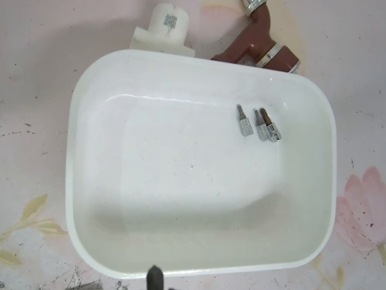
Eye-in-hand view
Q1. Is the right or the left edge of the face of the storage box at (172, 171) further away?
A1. Right.

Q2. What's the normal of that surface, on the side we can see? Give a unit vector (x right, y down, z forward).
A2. (0.40, -0.07, -0.91)

